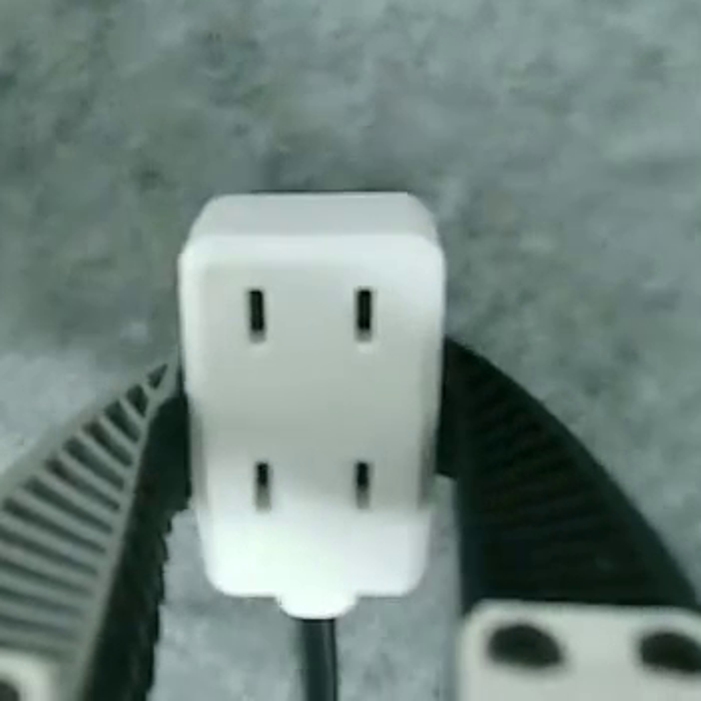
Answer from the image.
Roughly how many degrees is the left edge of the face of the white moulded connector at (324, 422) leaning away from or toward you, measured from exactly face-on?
3 degrees away
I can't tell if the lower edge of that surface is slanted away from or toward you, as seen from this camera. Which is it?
away
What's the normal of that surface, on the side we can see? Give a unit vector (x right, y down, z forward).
(-0.01, 0.46, -0.89)
